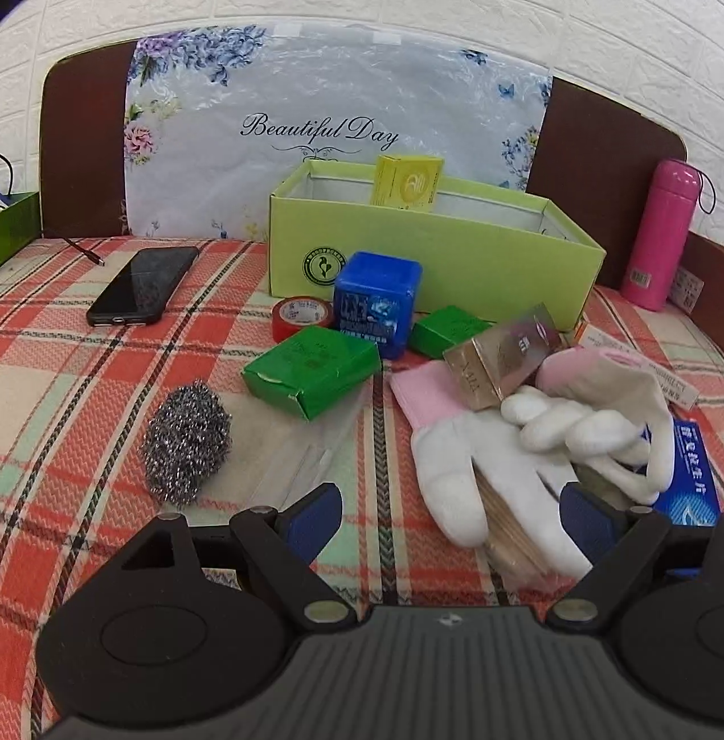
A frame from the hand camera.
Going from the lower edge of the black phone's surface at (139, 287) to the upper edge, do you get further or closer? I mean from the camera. Further.
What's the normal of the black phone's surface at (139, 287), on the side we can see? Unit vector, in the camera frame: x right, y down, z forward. [0.09, -0.79, -0.61]
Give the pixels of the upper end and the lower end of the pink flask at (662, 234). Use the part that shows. (681, 161) and (639, 306)
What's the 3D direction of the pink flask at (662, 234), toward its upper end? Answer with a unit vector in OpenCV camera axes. [0.05, -0.85, -0.52]
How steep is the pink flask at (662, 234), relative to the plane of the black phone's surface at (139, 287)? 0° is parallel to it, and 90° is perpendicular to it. 83 deg.
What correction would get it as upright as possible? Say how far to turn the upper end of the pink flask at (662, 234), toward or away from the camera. Turn it toward the camera by 4 deg.
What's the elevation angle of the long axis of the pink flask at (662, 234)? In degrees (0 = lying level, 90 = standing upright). 83 deg.
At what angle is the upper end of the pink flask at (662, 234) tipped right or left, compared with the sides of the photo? Right by 16 deg.
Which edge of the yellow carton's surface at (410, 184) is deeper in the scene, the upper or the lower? Lower.
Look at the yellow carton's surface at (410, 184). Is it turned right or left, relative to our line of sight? Right.
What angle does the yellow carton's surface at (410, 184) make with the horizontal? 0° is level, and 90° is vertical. 90 deg.
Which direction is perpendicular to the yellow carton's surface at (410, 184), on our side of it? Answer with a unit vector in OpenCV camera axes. [0.64, 0.52, -0.56]
